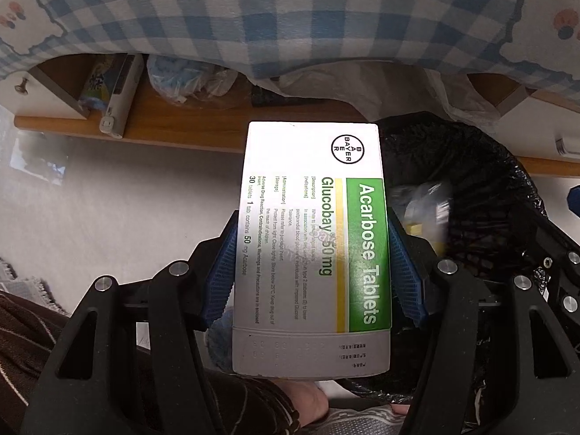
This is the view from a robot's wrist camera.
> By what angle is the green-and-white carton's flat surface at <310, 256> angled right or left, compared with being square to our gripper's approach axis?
0°
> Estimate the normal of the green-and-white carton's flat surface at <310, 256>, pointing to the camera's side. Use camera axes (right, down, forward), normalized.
x=-0.06, y=-0.24, z=-0.97
